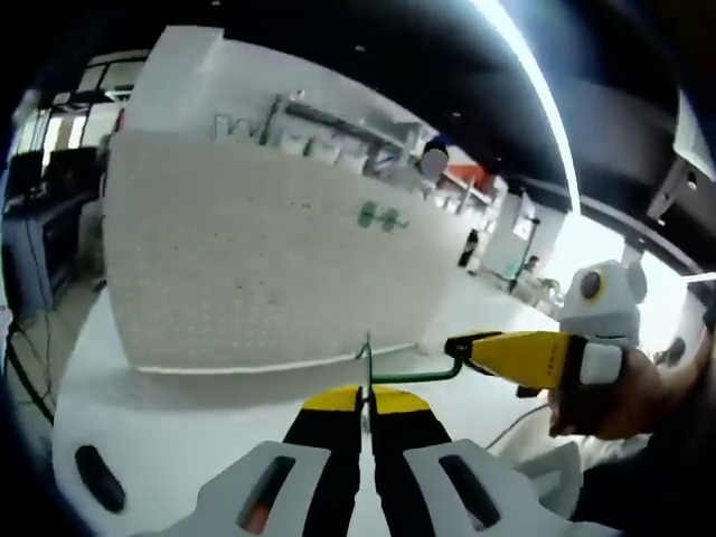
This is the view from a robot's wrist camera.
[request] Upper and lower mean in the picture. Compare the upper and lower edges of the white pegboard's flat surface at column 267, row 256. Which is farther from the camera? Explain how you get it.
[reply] Normal (right, down, forward): (0.51, 0.42, -0.75)
Result: The lower edge
